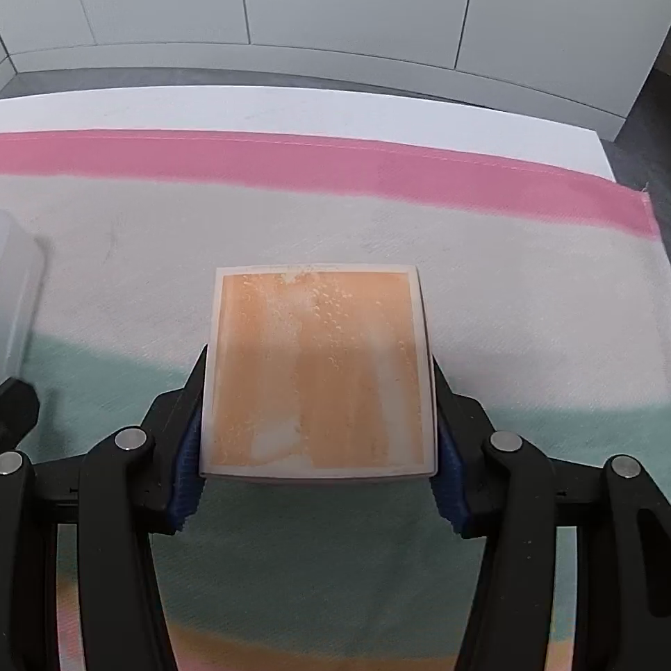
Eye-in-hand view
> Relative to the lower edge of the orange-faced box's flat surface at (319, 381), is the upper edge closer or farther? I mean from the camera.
Farther
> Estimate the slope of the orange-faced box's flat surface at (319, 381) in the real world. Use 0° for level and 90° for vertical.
2°
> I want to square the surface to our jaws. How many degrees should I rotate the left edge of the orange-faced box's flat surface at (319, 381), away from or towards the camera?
0°
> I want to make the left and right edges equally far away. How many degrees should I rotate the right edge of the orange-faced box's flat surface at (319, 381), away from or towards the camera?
0°
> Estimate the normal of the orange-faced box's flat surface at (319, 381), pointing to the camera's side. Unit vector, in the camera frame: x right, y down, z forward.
[0.04, -0.33, -0.94]
